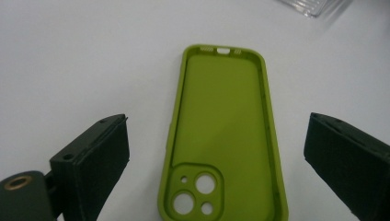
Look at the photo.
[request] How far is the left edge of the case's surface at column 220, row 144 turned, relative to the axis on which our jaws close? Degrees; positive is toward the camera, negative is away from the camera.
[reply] 3
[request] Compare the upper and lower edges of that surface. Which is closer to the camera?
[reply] the lower edge
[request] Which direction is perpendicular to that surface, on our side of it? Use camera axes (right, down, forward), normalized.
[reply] x=0.06, y=-0.55, z=-0.83
